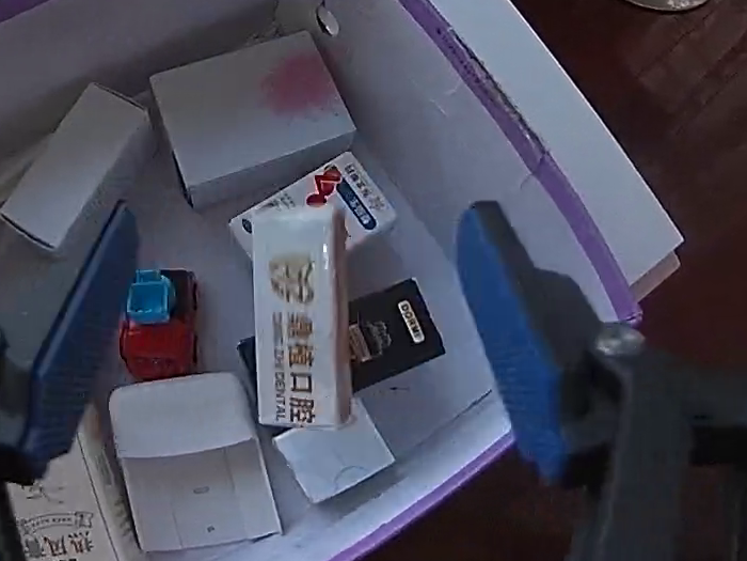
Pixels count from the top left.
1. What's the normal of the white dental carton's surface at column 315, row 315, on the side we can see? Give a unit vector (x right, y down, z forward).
(-0.29, -0.06, -0.96)
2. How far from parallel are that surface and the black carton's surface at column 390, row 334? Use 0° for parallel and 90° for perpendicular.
27 degrees
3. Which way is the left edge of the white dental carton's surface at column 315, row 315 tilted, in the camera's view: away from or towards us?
Away
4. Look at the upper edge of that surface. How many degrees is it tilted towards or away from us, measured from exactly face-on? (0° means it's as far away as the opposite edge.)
1 degree away
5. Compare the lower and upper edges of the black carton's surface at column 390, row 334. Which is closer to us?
Lower
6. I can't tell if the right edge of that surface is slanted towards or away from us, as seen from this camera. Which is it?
Away
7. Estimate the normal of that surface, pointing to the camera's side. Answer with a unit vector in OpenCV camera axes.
(0.14, -0.27, -0.95)
